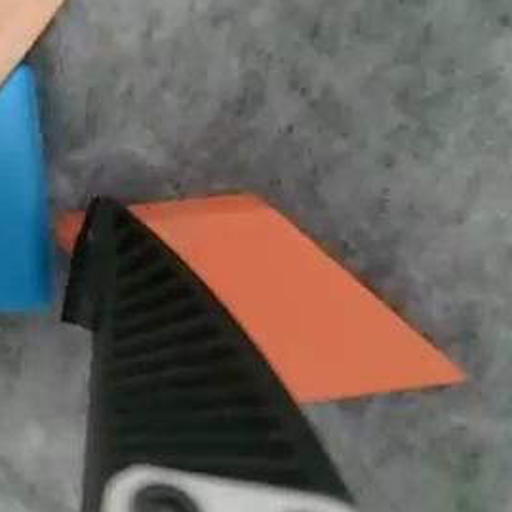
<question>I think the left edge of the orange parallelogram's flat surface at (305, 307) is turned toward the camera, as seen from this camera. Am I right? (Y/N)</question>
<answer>Y</answer>
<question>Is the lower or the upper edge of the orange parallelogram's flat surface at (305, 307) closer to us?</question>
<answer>The upper edge.</answer>
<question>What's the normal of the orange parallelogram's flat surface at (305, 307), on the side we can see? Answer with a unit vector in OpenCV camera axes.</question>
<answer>(0.39, 0.37, -0.84)</answer>
